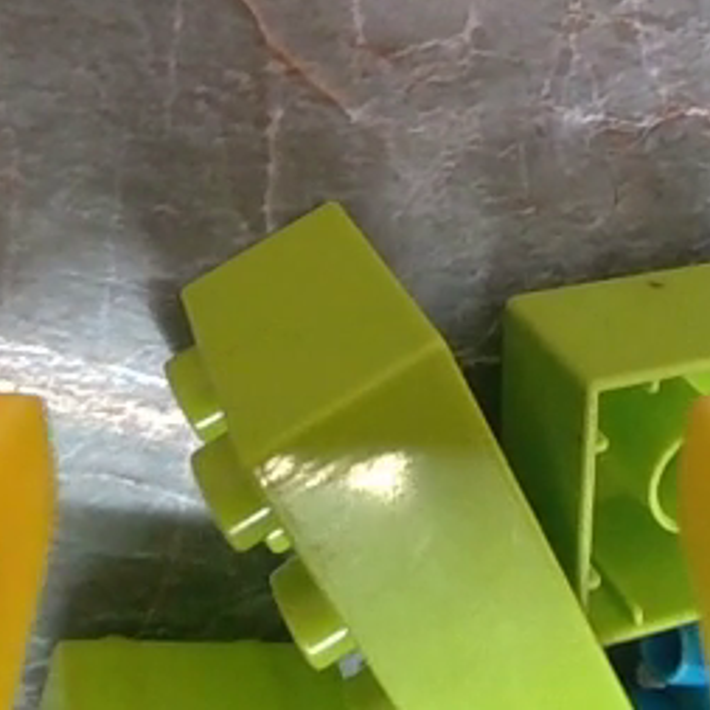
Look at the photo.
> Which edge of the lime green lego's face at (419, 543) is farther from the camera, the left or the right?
The right edge
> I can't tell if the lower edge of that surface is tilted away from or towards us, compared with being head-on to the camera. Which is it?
Away from us
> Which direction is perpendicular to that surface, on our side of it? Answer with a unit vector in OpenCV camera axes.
(0.29, 0.48, -0.83)
